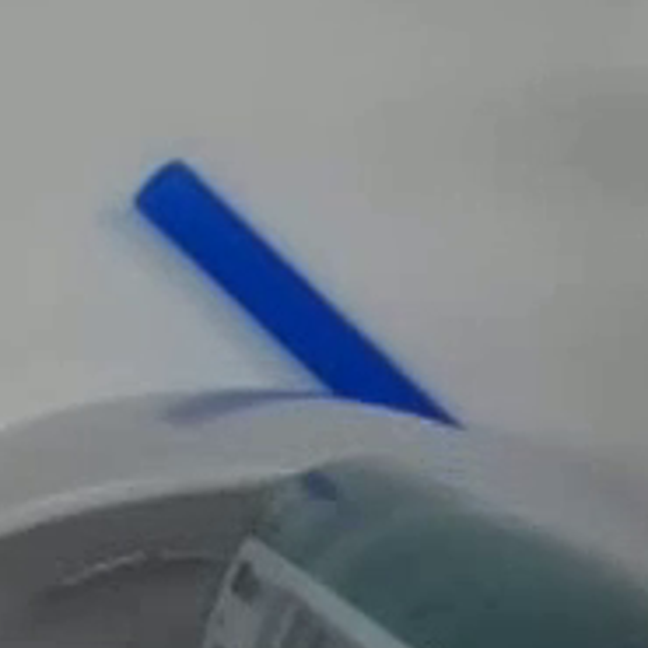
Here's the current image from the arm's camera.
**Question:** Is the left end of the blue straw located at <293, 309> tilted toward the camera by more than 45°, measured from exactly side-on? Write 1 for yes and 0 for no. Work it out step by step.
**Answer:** Ends: left <147, 181>; right <439, 437>
Axis, right to left (right, down, forward): x=-0.70, y=-0.61, z=-0.37
Result: 0

